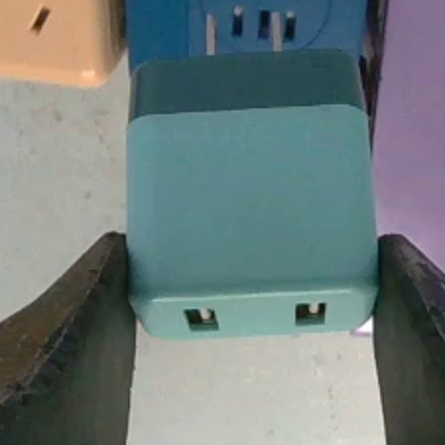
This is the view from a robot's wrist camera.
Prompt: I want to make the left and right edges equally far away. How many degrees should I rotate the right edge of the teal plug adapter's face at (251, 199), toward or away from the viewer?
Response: 0 deg.

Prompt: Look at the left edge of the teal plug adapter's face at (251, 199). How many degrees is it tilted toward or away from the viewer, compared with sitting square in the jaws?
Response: Toward the viewer by 1 deg.

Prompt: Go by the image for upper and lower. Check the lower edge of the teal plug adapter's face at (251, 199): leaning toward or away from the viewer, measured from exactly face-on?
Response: Toward the viewer.

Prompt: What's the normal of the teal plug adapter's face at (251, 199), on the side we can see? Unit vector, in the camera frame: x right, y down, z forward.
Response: (-0.04, -0.23, -0.97)

